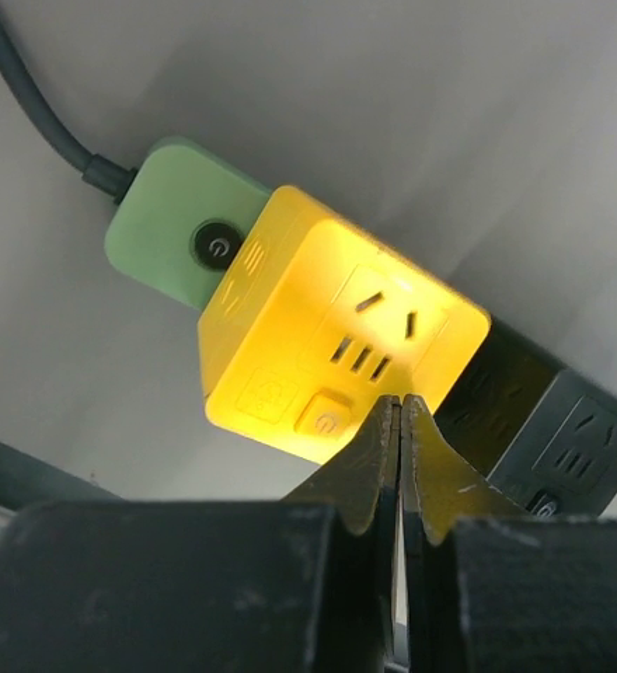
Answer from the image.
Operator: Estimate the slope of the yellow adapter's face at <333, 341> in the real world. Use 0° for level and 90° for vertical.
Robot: 1 degree.
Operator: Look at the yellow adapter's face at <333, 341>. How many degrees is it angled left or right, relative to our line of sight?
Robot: 14 degrees right.
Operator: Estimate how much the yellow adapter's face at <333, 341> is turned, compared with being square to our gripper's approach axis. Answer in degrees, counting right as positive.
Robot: 23
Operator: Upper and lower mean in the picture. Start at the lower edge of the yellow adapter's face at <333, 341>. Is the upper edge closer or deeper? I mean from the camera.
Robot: Closer.
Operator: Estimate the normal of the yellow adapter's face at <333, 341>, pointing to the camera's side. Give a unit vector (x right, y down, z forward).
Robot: x=0.19, y=0.36, z=-0.91
